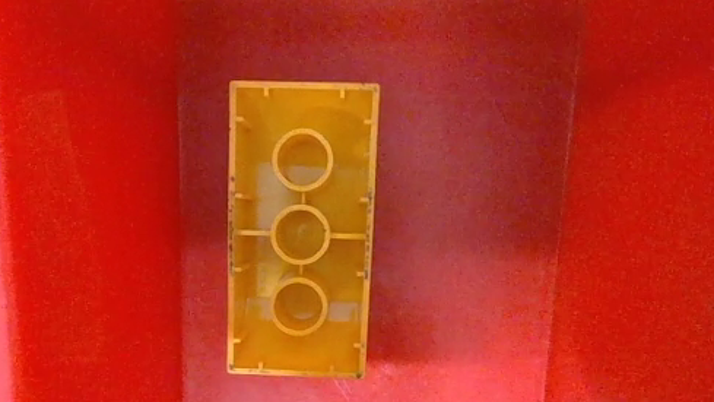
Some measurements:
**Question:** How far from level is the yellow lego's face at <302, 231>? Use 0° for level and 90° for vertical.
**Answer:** 2°

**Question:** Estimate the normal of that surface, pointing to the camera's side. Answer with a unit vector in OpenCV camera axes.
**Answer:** x=0.02, y=-0.04, z=-1.00

